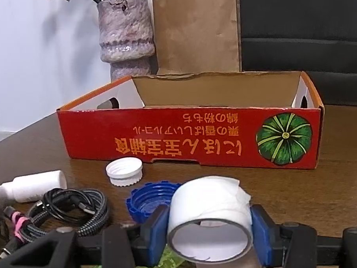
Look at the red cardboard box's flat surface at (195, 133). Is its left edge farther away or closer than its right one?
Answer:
farther away
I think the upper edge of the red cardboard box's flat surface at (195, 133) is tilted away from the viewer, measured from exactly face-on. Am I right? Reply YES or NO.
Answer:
NO
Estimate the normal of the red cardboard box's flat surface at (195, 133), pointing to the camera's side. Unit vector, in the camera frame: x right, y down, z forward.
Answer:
(-0.30, 0.42, -0.86)
